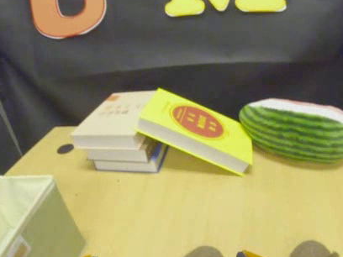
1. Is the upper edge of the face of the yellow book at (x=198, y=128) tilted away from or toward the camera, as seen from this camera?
Away
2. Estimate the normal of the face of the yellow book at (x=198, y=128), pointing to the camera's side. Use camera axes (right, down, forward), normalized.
x=0.34, y=-0.77, z=-0.54
